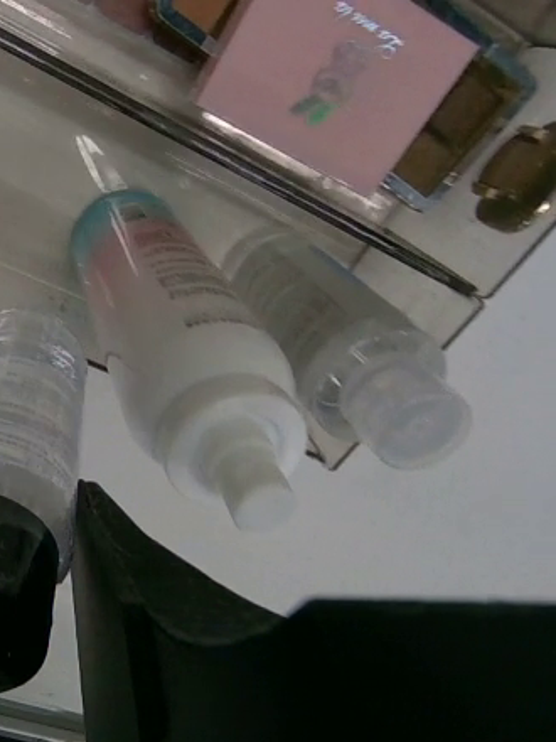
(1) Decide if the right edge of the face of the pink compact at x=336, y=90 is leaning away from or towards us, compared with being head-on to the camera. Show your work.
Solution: Normal (right, down, forward): (0.37, 0.52, -0.77)
Result: away
